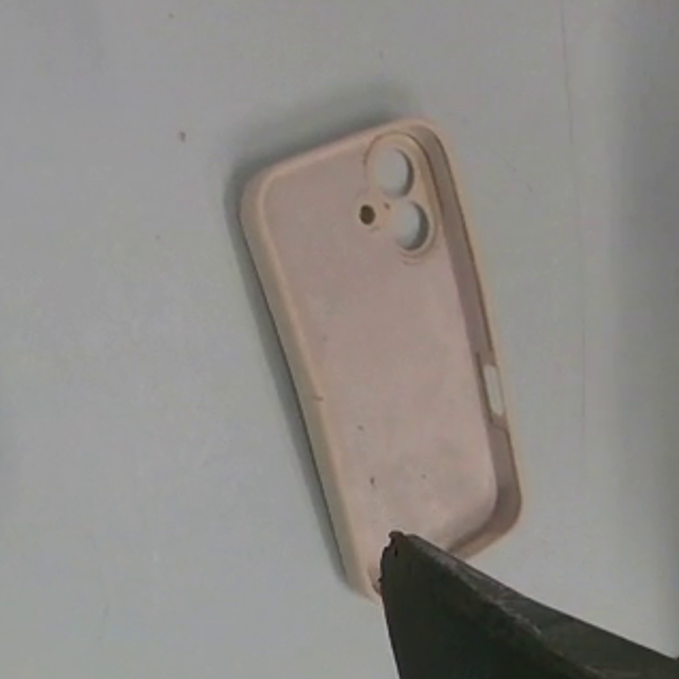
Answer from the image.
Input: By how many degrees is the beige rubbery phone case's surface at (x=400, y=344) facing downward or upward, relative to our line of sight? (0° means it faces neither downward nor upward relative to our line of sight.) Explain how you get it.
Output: Normal (right, down, forward): (0.57, 0.03, -0.82)
Result: 3 degrees down
